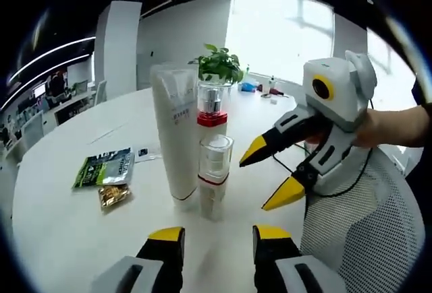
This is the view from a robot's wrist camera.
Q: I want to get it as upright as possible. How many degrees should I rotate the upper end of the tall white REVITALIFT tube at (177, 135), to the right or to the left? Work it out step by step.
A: Ends: upper (175, 63); lower (187, 208)
Axis, lower to upper (right, down, forward): x=0.05, y=-0.86, z=-0.51
Up: x=0.09, y=-0.84, z=-0.54
Result: Turn it 2° right.
